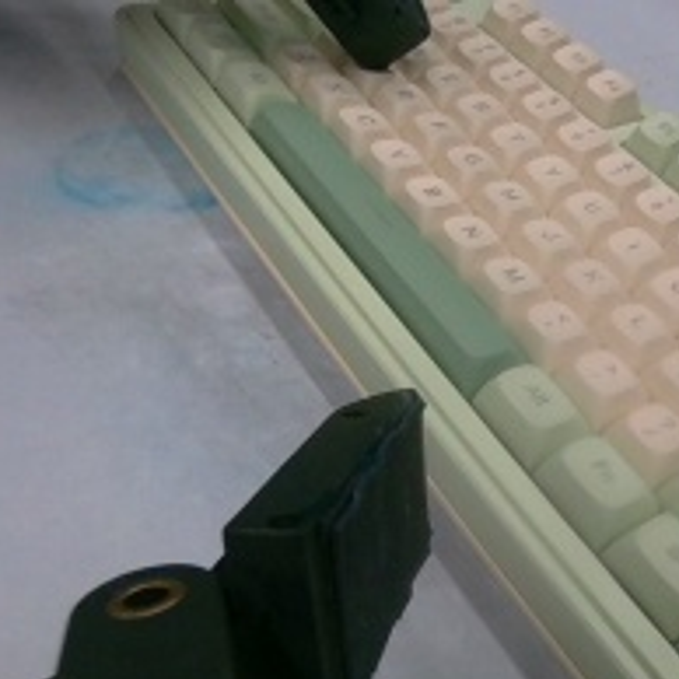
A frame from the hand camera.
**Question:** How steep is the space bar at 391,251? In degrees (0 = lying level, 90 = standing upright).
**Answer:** 0°

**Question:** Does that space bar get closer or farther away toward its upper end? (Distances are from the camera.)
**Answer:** farther away

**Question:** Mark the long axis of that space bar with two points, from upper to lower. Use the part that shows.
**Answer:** 264,107 and 501,377

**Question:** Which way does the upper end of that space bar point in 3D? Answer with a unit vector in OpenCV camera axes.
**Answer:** x=-0.46, y=-0.62, z=0.64

